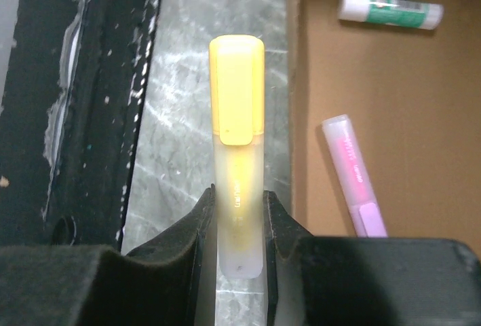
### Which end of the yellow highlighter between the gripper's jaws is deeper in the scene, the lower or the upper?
Lower

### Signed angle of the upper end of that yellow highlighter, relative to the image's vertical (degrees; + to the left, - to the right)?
2

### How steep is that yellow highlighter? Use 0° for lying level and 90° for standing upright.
21 degrees

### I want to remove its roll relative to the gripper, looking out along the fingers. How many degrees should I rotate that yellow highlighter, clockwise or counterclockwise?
Turn it 1 degree CW

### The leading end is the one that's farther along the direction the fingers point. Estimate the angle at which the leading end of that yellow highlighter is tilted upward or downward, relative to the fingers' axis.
58 degrees up

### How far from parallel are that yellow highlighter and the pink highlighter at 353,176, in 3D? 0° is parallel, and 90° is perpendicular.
28 degrees

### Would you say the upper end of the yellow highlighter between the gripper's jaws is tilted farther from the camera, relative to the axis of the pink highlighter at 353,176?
No

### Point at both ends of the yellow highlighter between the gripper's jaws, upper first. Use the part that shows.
234,35 and 243,278

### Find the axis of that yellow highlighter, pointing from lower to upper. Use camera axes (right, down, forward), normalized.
x=-0.03, y=-0.95, z=-0.31

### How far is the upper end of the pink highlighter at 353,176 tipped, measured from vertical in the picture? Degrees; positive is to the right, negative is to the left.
-18

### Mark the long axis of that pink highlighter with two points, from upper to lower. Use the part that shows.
334,117 and 372,239

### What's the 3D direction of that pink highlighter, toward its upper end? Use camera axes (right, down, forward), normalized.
x=-0.27, y=-0.96, z=0.10

